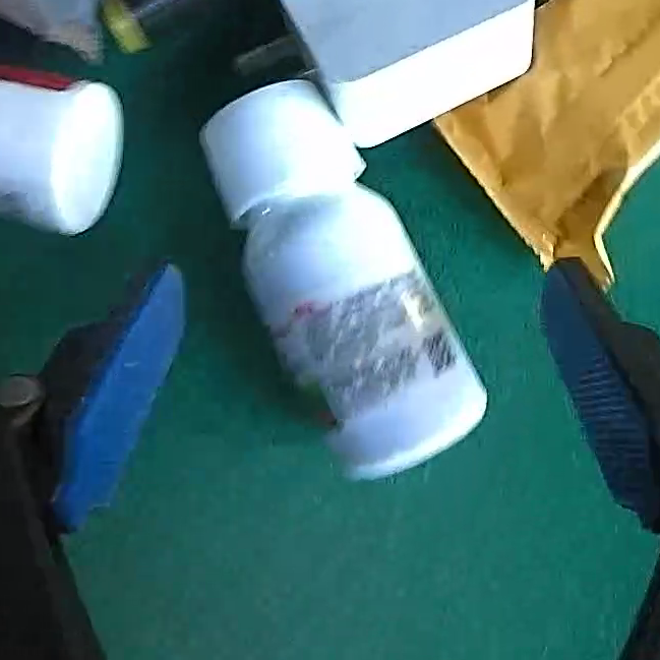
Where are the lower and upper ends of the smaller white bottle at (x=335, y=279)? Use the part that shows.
(x=425, y=460) and (x=251, y=92)
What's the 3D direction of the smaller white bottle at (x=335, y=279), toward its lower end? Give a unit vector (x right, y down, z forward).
x=0.41, y=0.91, z=-0.09
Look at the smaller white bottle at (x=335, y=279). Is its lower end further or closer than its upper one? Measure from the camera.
closer
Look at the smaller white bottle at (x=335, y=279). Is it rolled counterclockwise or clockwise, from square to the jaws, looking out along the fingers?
counterclockwise
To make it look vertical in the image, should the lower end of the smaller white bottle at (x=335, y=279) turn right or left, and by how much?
turn it 25 deg left
